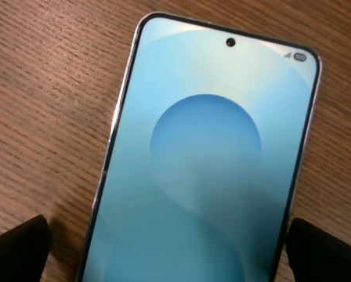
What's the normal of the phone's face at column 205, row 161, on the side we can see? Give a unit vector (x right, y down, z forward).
[0.00, -0.04, -1.00]
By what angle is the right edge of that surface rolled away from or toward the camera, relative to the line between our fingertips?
1° toward the camera
